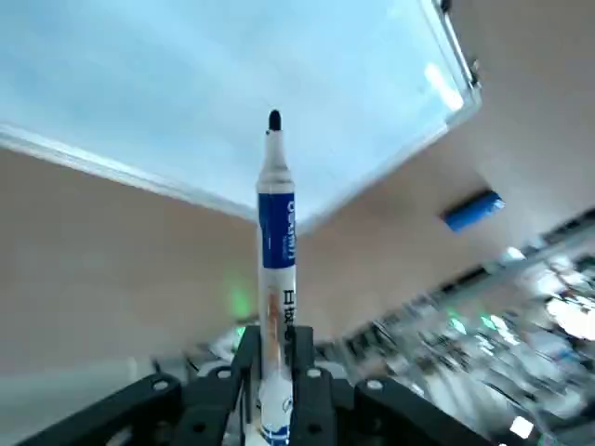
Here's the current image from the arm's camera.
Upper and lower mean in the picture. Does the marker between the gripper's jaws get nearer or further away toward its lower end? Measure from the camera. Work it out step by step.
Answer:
Ends: lower column 276, row 445; upper column 274, row 110
Axis, upper to lower (right, down, forward): [0.00, 0.99, 0.13]
Result: further away
